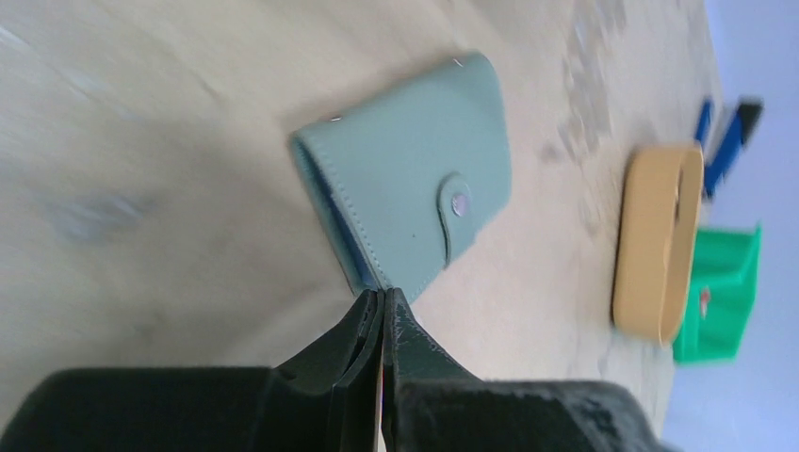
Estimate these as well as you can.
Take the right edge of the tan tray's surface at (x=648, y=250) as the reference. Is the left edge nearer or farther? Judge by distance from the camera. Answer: Farther.
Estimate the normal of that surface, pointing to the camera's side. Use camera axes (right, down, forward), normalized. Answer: [-0.77, 0.07, -0.64]
